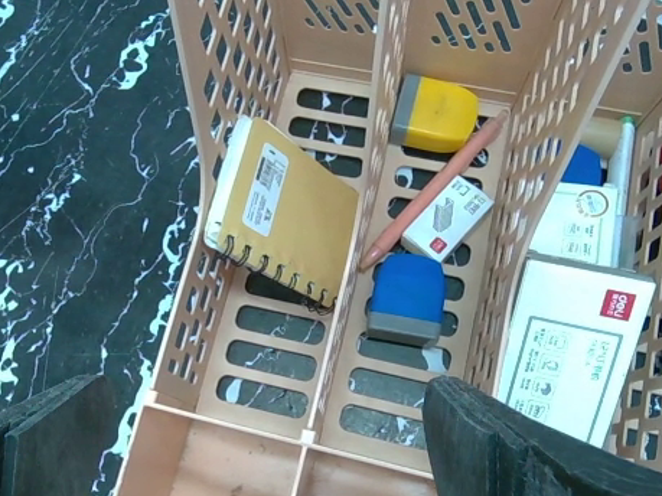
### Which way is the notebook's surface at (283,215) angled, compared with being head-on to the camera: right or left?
Right.

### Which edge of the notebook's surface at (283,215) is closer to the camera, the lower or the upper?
Lower.

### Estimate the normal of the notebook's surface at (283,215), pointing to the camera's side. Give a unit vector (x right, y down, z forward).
x=0.72, y=-0.09, z=-0.69

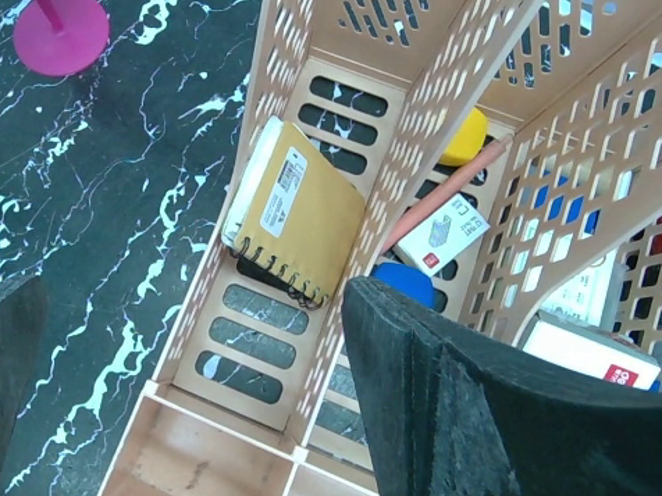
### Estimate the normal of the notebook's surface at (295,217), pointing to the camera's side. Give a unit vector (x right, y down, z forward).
x=0.80, y=0.13, z=-0.59

